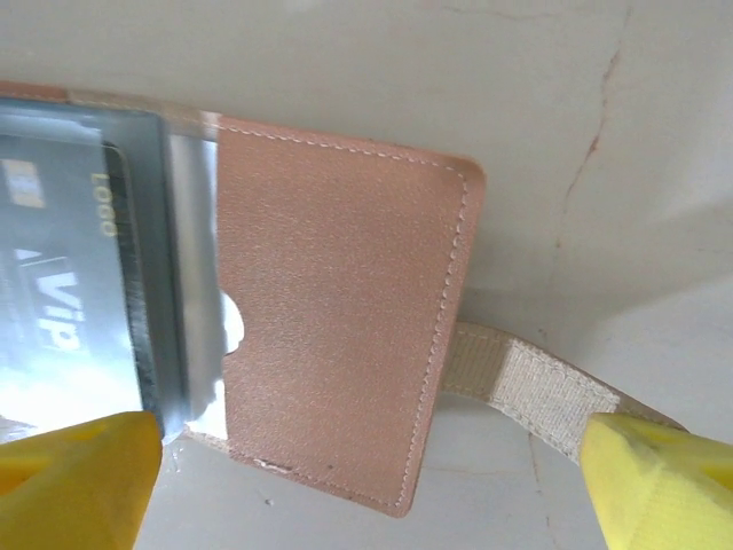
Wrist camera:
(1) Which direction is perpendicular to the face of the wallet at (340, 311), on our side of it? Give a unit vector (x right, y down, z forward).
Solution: [-0.23, 0.37, -0.90]
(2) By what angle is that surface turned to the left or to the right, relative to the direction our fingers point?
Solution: 13 degrees left.
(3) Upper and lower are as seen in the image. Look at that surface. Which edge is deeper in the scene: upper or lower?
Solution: Lower.
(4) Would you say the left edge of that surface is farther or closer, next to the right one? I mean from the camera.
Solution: Farther.
